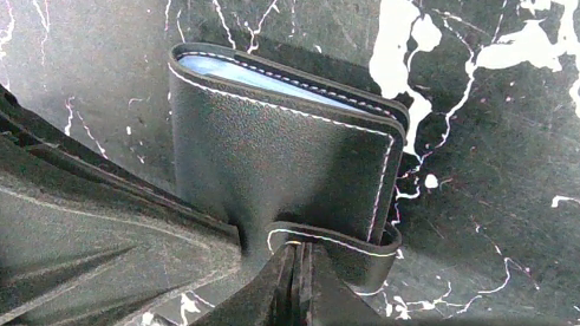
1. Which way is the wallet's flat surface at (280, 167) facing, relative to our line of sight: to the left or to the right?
To the left.
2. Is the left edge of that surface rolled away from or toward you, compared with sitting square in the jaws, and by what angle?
22 deg away from me.
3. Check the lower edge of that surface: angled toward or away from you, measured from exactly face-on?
Away from me.
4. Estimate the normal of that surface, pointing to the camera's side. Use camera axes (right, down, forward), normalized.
[-0.41, 0.54, -0.73]
